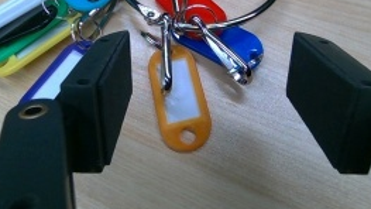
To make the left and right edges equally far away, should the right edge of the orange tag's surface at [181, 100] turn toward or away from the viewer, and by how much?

turn it away from the viewer by 1°

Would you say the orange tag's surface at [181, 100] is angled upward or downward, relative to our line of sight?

upward

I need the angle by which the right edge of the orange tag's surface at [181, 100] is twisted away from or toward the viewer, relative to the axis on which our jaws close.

toward the viewer by 1°

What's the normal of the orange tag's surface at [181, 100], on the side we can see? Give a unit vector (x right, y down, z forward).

(-0.01, -0.30, -0.95)

